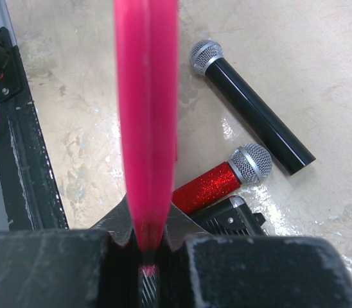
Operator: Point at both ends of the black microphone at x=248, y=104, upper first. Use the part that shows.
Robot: x=195, y=44 and x=303, y=167
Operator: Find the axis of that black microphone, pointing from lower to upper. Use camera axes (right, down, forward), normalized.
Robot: [-0.54, -0.79, 0.29]
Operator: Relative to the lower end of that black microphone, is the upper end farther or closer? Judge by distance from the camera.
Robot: Farther.
